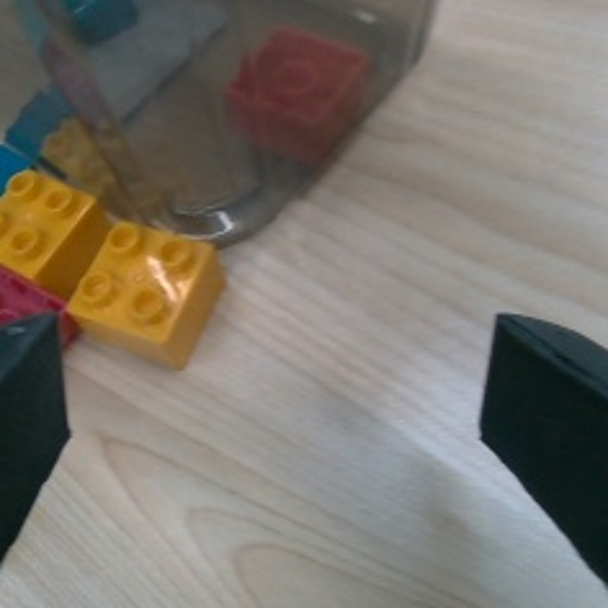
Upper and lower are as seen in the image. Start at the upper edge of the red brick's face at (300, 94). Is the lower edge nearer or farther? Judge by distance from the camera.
Farther.
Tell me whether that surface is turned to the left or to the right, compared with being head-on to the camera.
To the right.
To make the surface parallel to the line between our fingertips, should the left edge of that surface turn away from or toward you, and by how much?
Turn it 47 degrees away from me.
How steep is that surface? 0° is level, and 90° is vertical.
85 degrees.
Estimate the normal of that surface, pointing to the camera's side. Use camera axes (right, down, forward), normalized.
(0.77, 0.58, -0.27)
